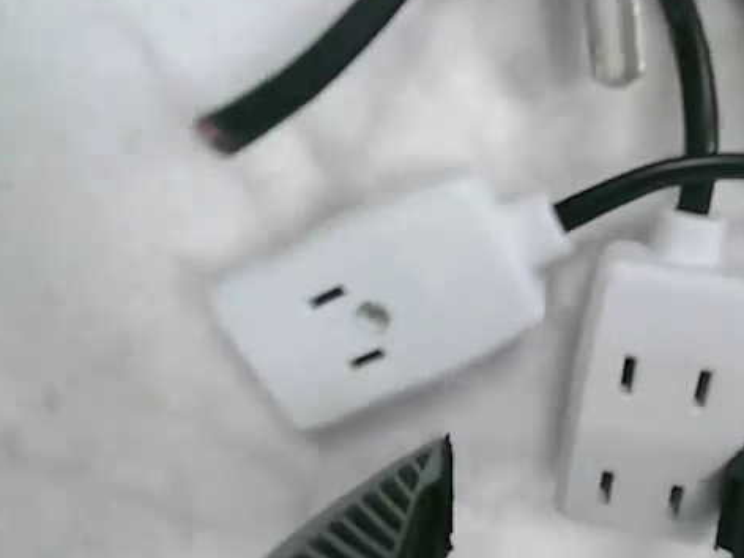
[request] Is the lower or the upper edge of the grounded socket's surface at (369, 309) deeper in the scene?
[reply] Lower.
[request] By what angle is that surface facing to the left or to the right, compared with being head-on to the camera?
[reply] 11 degrees left.
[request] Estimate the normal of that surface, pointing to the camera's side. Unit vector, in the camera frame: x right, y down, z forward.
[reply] [-0.18, 0.28, -0.94]
